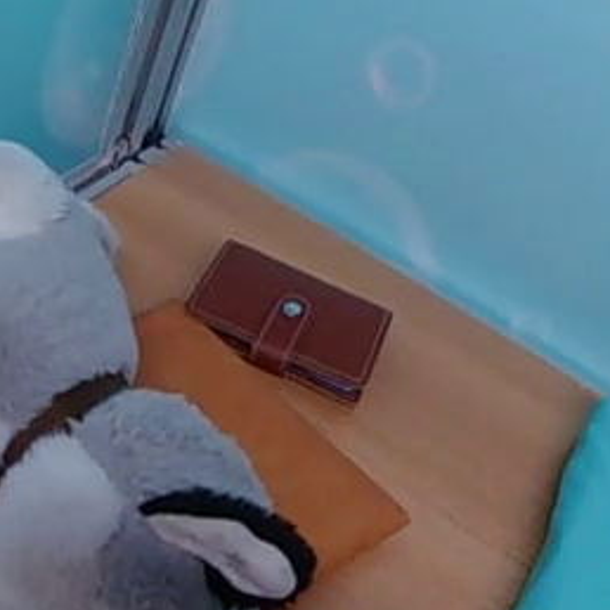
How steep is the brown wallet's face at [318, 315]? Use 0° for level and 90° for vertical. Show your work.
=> Normal (right, down, forward): [0.27, -0.71, -0.65]
Up: [0.27, -0.75, -0.60]
Result: 4°.
